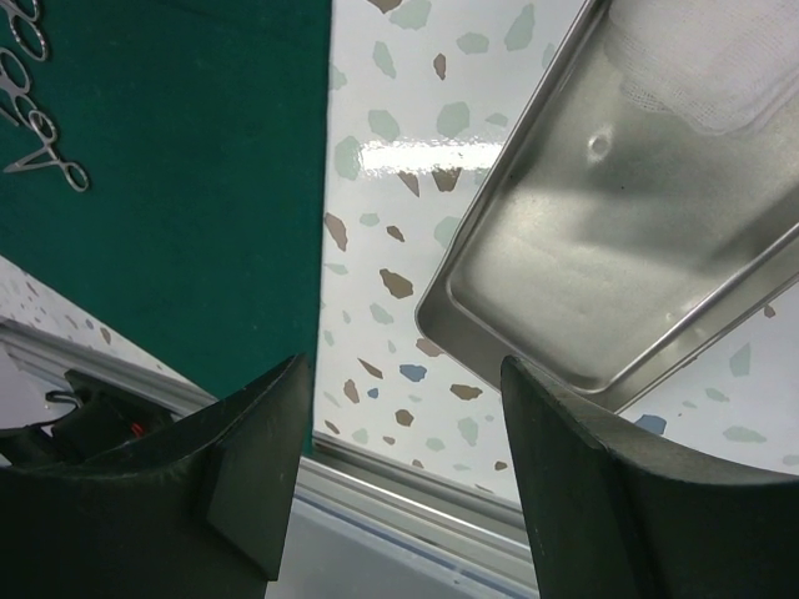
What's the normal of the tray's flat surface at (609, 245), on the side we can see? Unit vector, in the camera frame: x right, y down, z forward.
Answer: x=-0.52, y=0.51, z=-0.69
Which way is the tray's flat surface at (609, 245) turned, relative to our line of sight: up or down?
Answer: down
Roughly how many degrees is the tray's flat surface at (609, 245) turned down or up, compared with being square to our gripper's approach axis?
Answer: 13° up
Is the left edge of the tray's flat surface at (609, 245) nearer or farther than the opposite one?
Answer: farther
